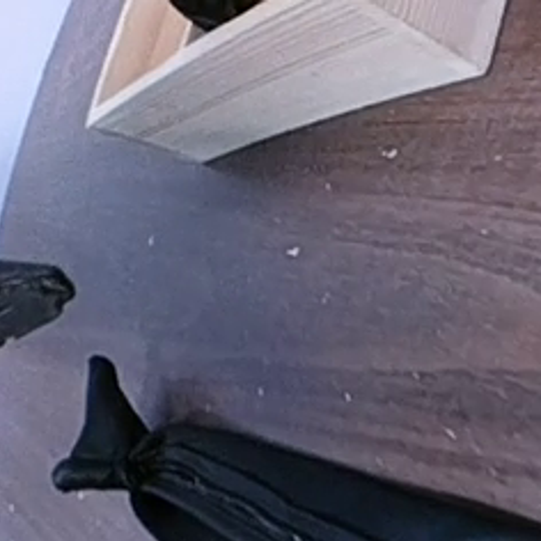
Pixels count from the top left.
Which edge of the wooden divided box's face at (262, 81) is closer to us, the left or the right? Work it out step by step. Normal (right, down, forward): (-0.17, 0.97, -0.18)
Result: The right edge.
